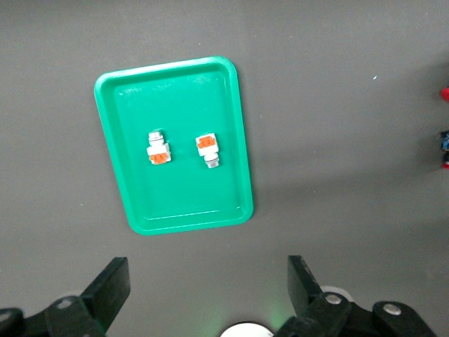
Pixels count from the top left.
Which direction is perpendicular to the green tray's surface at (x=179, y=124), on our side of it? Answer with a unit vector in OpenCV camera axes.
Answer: [0.00, 0.27, -0.96]
